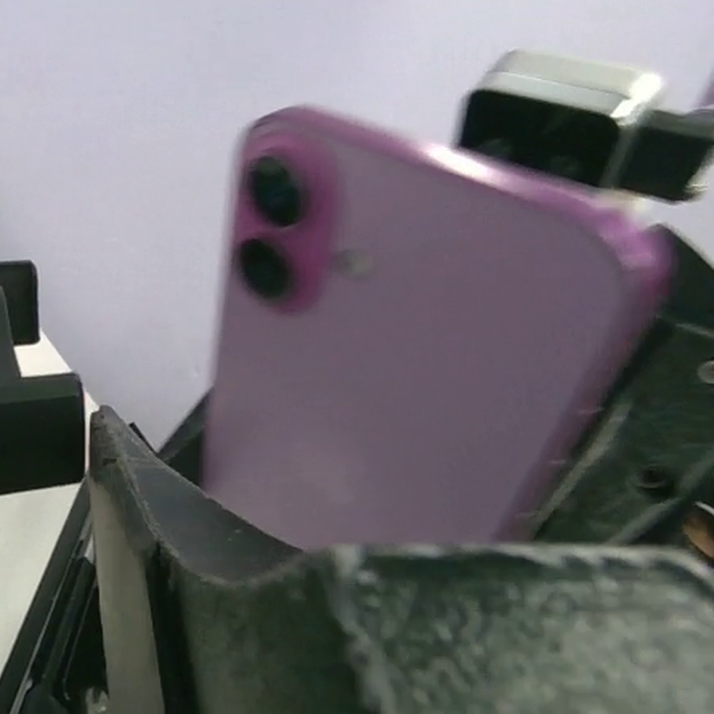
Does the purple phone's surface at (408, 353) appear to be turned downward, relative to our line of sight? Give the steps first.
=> Normal (right, down, forward): x=-0.55, y=0.40, z=-0.73
Result: yep
